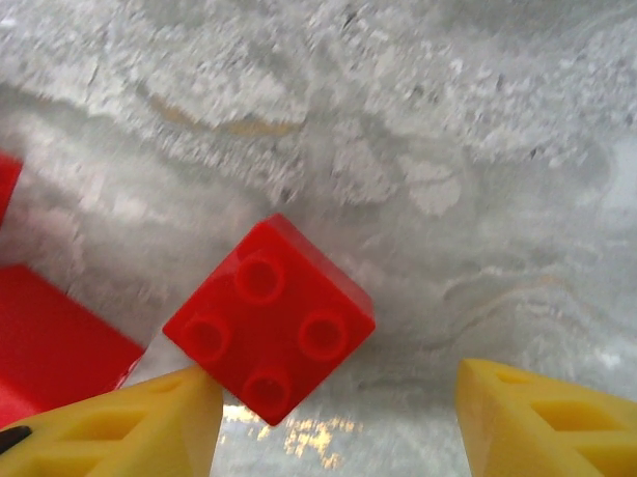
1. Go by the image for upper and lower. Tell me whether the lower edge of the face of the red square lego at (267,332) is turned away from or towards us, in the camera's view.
Away from us.
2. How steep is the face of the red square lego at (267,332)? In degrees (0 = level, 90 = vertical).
3°.
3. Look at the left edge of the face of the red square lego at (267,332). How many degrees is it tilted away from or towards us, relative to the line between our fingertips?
Towards us by 2°.
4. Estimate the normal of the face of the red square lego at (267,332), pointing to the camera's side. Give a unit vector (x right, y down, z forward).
(-0.01, 0.14, -0.99)
